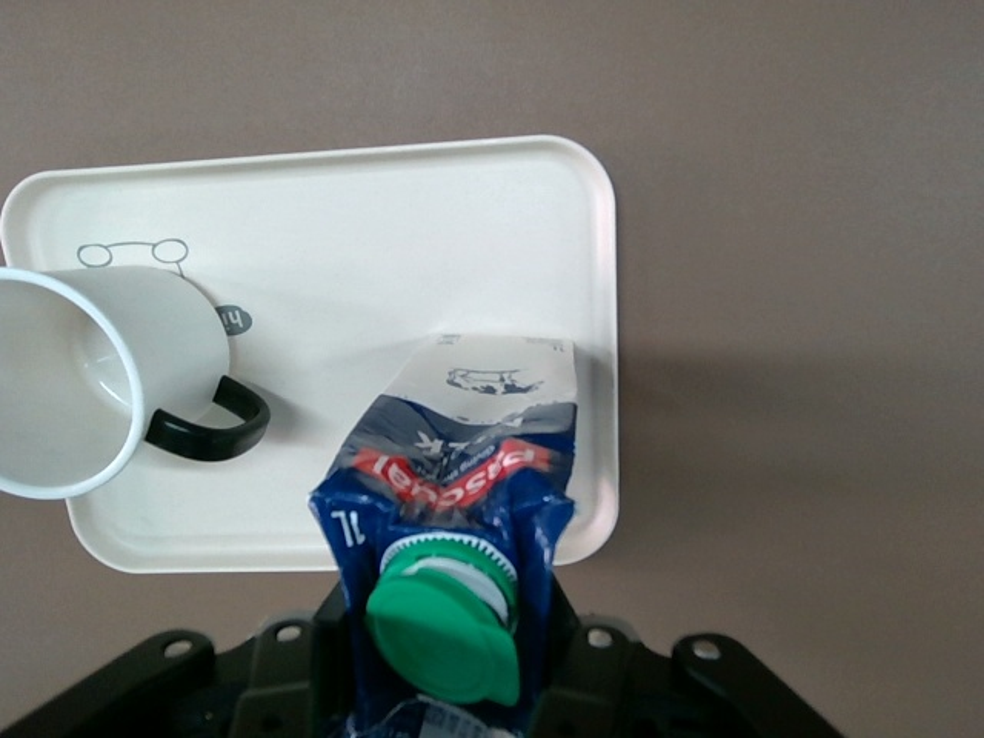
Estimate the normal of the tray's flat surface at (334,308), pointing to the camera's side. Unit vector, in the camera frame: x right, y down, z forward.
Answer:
(-0.06, 0.22, -0.97)
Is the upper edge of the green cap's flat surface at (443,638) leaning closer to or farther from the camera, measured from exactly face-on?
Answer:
closer
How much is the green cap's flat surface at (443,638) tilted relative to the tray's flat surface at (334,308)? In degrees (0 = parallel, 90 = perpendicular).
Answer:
10°
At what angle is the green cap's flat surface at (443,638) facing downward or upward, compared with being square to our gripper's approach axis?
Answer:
down by 11°
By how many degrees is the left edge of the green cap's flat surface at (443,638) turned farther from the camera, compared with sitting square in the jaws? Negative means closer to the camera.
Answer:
12
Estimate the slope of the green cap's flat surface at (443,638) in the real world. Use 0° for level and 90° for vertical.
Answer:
10°
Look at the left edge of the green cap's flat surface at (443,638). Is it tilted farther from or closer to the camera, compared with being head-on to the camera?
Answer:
farther
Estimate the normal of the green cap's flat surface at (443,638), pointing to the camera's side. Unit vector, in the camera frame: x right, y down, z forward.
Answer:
(-0.21, 0.29, -0.93)
